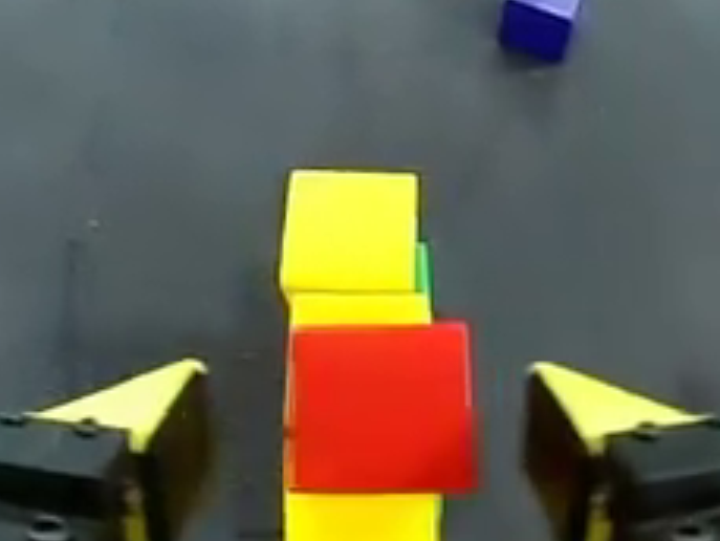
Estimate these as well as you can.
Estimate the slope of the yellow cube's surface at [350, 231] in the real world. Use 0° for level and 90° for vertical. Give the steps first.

Normal (right, down, forward): x=0.01, y=-0.33, z=-0.95
Up: x=-0.03, y=-0.34, z=-0.94
Result: 2°

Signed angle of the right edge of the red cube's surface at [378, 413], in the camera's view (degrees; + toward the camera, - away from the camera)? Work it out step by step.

Normal (right, down, forward): x=-0.03, y=-0.16, z=-0.99
Result: 0

